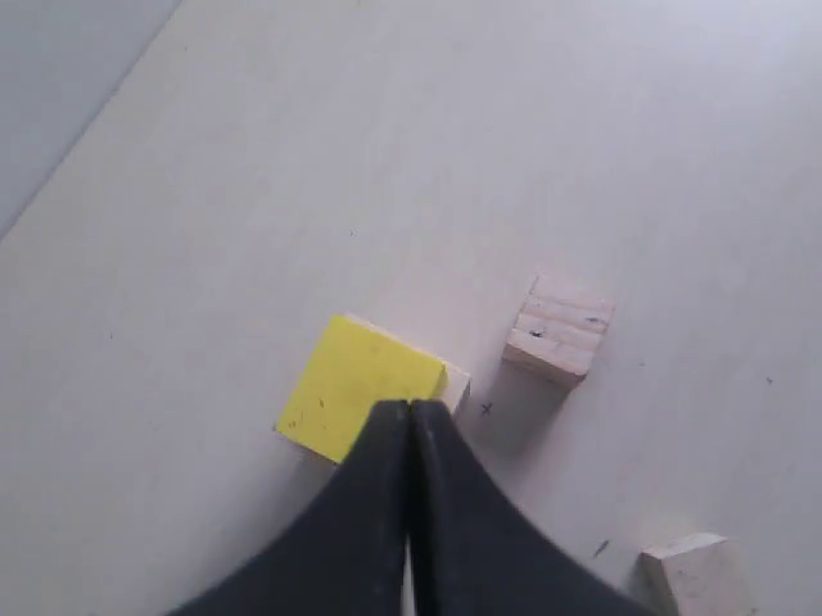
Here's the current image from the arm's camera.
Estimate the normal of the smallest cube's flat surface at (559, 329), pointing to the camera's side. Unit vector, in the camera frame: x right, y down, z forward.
[-0.08, -0.27, -0.96]
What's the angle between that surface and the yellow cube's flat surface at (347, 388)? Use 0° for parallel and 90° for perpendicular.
1 degree
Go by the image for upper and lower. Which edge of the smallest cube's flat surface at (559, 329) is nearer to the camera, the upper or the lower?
lower
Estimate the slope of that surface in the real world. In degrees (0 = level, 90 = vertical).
1 degree
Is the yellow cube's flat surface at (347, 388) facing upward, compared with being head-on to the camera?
yes
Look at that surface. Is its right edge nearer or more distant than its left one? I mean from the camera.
nearer
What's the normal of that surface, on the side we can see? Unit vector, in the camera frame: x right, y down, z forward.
[-0.08, -0.26, -0.96]
